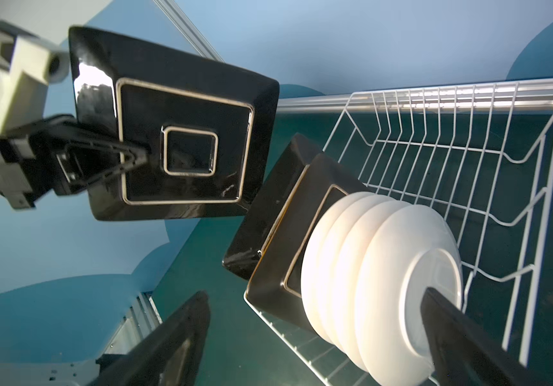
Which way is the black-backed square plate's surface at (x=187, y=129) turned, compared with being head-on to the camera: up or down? Down.
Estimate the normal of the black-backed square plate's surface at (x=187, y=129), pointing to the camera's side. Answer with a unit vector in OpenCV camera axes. (0.30, 0.43, -0.85)
